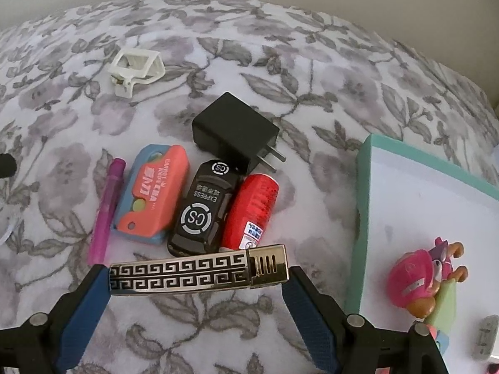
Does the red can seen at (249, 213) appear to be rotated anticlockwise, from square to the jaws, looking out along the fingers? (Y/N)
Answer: N
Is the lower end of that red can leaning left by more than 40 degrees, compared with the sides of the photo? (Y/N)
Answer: N
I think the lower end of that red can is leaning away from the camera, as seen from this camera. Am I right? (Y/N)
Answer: N
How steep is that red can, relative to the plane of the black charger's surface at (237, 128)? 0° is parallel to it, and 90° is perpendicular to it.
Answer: 1 degree
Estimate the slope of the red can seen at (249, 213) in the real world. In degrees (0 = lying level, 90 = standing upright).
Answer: 4 degrees
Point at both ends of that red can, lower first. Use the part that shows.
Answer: (233, 252) and (265, 174)
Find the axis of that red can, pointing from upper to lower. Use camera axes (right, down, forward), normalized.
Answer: x=-0.35, y=0.85, z=-0.39
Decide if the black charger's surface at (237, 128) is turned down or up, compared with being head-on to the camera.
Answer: up
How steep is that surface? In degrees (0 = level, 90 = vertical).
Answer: 7 degrees
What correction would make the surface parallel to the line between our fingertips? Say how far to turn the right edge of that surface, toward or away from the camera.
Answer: turn it 2 degrees away from the camera
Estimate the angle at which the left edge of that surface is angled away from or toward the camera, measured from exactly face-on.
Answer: 8 degrees toward
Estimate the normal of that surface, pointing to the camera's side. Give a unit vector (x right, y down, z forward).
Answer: x=0.16, y=-0.37, z=-0.91
